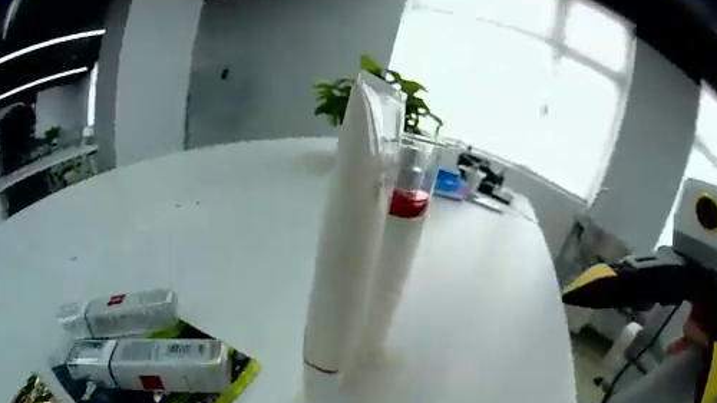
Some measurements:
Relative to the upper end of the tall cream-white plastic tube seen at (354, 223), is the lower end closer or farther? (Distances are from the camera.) Farther.
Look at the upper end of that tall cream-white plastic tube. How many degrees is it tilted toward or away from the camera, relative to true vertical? 0°.
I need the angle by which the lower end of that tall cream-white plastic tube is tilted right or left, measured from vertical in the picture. Left by 11°.
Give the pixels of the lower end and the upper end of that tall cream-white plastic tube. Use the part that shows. (327, 375) and (383, 76)
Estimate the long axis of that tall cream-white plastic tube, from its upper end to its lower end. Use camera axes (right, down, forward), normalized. x=-0.17, y=0.94, z=0.29
